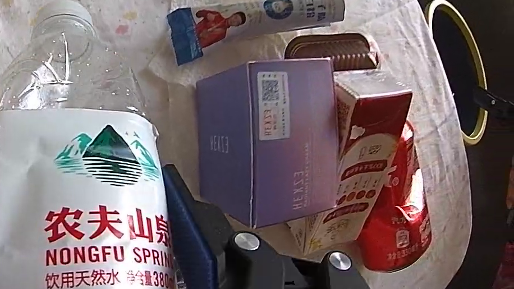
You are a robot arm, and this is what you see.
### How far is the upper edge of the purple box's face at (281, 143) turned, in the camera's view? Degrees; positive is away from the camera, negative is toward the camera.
-3

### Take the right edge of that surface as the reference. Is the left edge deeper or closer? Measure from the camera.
Closer.

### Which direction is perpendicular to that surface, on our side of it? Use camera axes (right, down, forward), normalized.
x=0.47, y=0.05, z=-0.88

